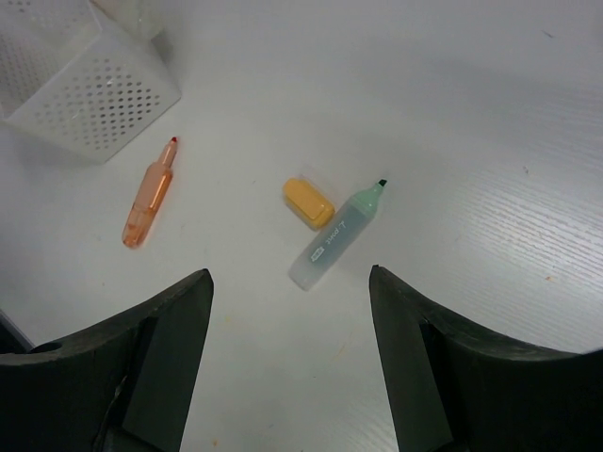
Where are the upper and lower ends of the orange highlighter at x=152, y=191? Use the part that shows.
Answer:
x=175, y=137 and x=128, y=247
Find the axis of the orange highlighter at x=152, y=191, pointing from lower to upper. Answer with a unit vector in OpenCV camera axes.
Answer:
x=0.37, y=-0.93, z=0.08
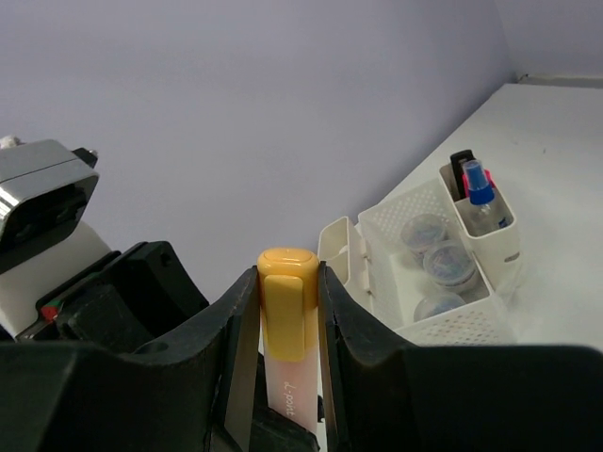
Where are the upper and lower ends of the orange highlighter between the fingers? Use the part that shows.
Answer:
x=288, y=248 and x=292, y=435
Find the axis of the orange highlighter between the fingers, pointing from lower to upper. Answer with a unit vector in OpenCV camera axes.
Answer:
x=0.00, y=-0.87, z=-0.48
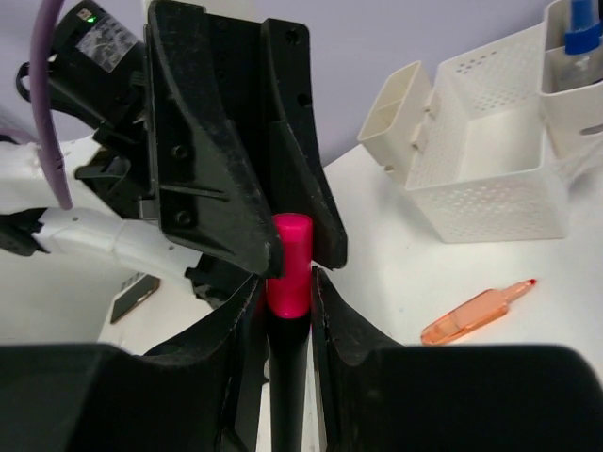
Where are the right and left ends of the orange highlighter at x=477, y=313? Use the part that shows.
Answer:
x=536, y=280 and x=422, y=342
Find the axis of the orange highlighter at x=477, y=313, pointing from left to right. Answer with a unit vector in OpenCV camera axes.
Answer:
x=0.77, y=-0.56, z=-0.31
